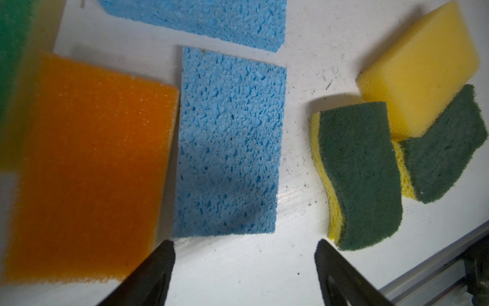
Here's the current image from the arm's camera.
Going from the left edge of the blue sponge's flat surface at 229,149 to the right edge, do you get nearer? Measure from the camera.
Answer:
nope
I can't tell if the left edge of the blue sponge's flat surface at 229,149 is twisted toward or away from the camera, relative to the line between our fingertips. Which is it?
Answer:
toward
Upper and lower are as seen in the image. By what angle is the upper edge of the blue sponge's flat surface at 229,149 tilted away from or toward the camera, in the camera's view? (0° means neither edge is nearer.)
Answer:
2° toward
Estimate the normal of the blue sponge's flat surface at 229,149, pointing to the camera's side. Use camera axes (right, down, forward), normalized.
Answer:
(0.24, 0.06, -0.97)
